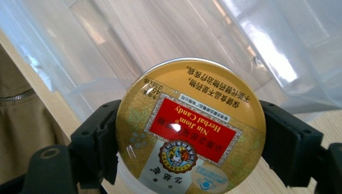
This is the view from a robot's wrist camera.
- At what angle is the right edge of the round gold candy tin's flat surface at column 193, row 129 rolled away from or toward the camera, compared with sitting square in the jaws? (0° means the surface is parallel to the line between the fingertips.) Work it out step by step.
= Normal (right, down, forward): (-0.06, 0.17, -0.98)
Line between the fingertips: (1.00, 0.01, 0.01)
Result: 4° toward the camera
